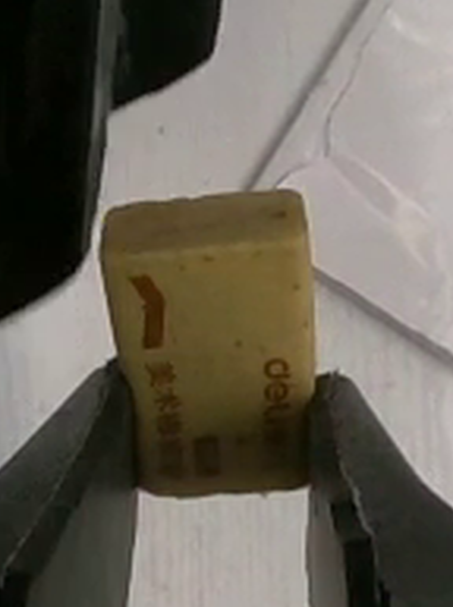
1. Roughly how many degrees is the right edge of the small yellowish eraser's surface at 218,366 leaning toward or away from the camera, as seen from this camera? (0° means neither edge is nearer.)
toward by 1°
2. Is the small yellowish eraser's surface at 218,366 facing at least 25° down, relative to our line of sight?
yes
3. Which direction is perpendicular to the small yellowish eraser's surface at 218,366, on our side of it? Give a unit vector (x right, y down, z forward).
x=-0.01, y=0.54, z=-0.84
